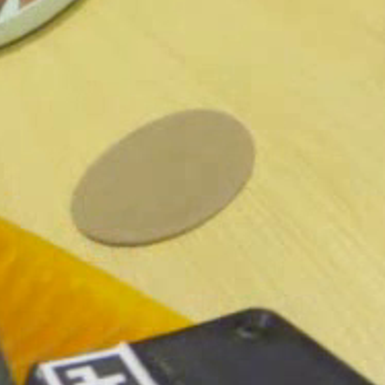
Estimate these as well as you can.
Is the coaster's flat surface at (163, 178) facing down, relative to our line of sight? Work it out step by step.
Normal (right, down, forward): x=-0.30, y=-0.68, z=-0.67
Result: no
